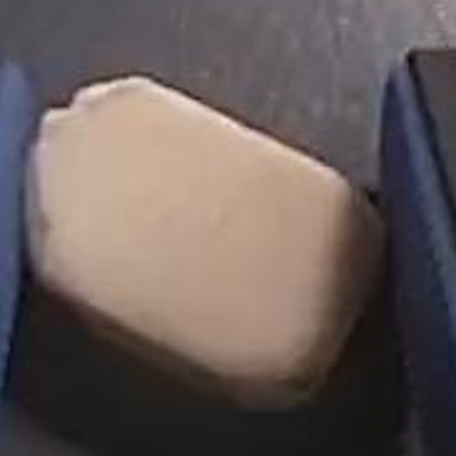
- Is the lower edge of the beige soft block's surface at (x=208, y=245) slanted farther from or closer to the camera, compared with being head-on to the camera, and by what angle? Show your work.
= Normal (right, down, forward): x=0.01, y=-0.27, z=-0.96
Result: Closer by 15°.
